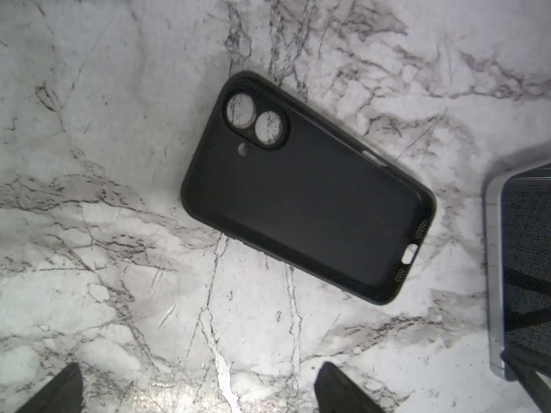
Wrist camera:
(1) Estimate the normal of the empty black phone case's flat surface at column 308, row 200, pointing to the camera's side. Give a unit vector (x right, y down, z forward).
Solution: [0.44, 0.06, -0.89]
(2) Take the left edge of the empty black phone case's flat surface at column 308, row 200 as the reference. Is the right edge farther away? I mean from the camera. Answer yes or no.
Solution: Yes.
